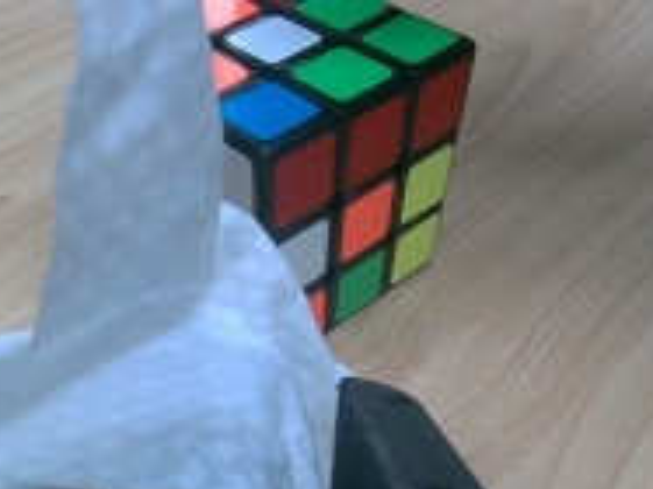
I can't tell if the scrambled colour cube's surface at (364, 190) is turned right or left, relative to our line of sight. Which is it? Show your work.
Normal (right, down, forward): (0.70, 0.47, -0.54)
Result: right
